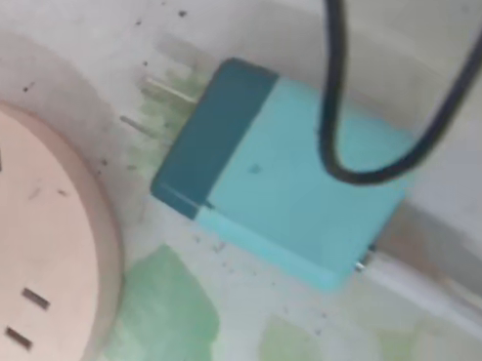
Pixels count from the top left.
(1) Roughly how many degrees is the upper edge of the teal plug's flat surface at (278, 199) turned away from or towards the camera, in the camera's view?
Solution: 6 deg towards.
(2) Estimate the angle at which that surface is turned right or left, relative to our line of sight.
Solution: 2 deg right.
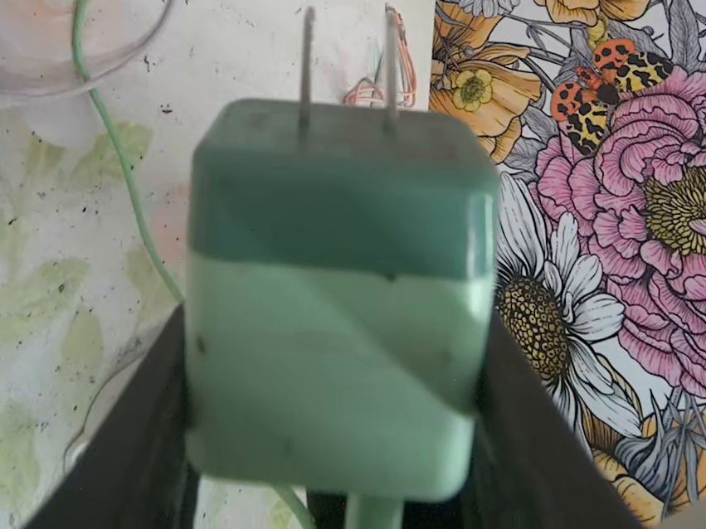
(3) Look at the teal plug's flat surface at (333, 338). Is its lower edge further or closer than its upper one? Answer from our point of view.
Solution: Further.
